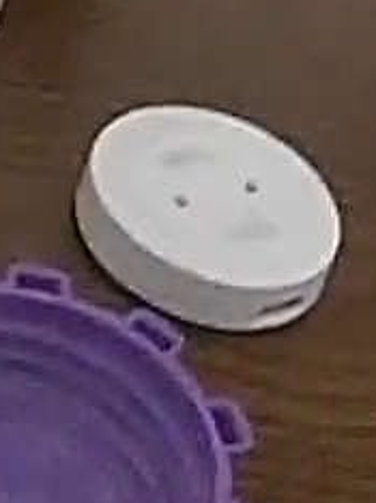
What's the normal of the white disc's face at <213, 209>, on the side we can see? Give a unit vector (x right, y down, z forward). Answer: [0.30, -0.72, -0.62]
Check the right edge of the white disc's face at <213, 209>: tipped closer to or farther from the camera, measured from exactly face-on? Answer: Farther from the camera
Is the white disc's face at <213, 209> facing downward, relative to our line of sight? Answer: Nope
